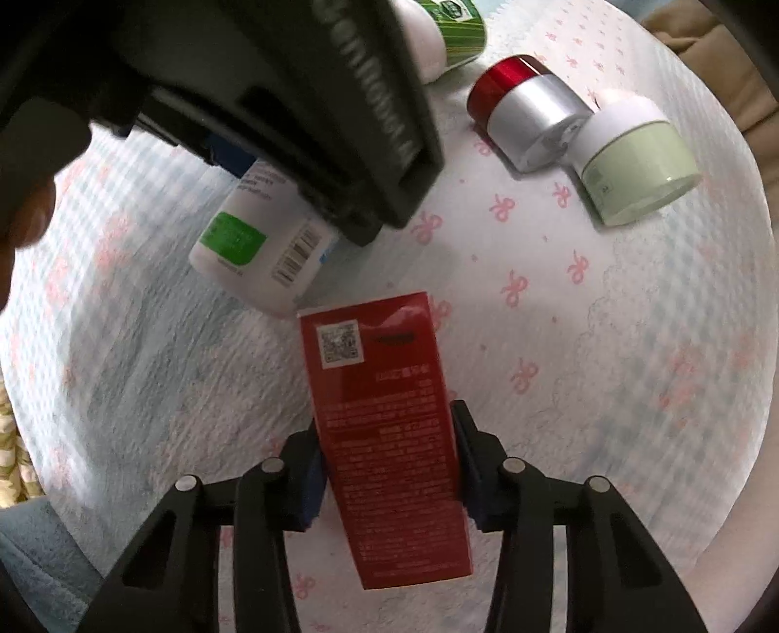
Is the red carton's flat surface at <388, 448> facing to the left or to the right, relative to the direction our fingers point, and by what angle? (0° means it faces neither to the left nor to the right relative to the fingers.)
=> Left by 2°
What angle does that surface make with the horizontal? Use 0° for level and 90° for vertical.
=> 2°
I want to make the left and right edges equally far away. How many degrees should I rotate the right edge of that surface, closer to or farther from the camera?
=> Turn it farther from the camera by 2°
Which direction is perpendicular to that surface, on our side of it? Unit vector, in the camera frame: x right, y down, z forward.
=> [-0.03, -0.11, -0.99]
